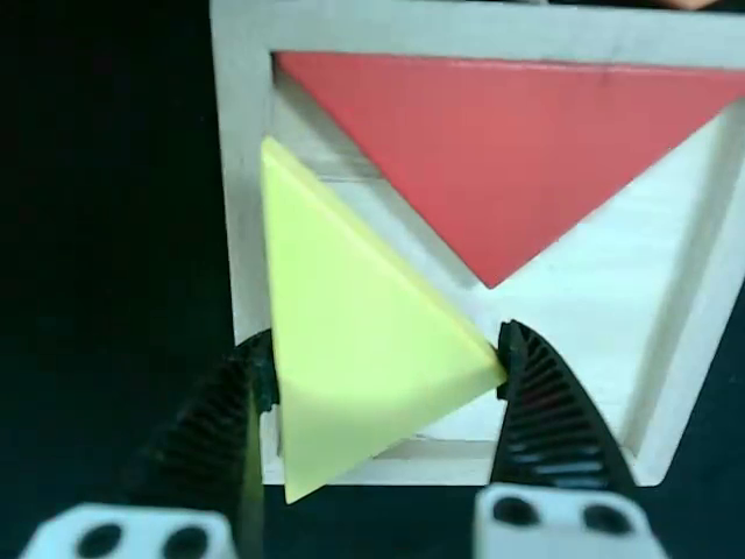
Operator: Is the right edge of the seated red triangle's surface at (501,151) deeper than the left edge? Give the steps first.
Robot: Normal (right, down, forward): x=0.08, y=0.44, z=-0.90
Result: Yes
